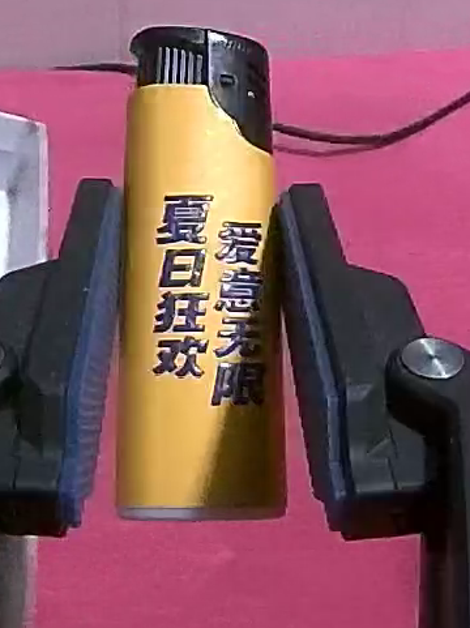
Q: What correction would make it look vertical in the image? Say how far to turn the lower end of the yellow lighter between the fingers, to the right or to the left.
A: 0°.
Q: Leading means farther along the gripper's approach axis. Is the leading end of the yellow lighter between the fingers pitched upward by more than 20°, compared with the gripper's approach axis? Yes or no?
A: Yes.
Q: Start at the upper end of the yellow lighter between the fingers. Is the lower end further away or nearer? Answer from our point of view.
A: Nearer.
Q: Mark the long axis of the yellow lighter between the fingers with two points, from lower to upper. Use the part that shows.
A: column 195, row 519 and column 194, row 28
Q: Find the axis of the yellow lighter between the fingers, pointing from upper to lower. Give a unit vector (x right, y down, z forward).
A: [0.02, 0.97, -0.23]
